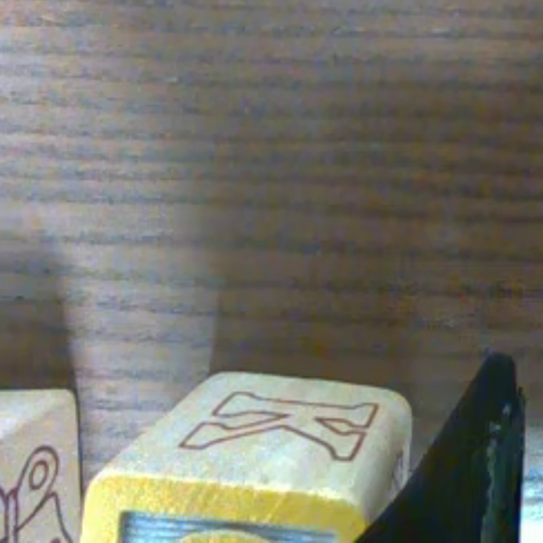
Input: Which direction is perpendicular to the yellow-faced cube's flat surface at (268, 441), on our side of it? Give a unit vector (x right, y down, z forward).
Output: x=0.05, y=-0.97, z=-0.25
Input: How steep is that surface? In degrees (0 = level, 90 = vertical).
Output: 89°.
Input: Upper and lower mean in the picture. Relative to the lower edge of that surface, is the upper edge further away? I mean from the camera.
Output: Yes.
